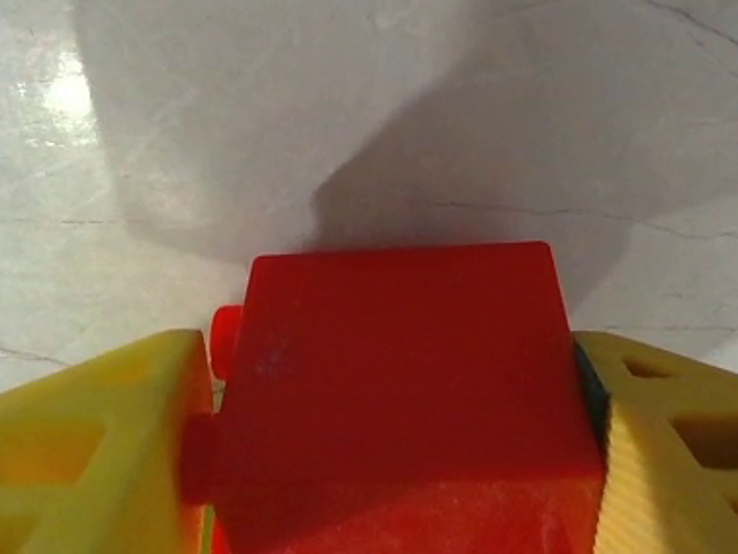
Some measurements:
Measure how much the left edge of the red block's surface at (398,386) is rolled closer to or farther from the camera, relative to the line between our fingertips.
0°
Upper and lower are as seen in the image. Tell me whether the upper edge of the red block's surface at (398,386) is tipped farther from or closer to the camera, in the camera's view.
farther from the camera
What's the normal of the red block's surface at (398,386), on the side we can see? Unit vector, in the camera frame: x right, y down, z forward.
x=-0.02, y=-0.72, z=-0.70
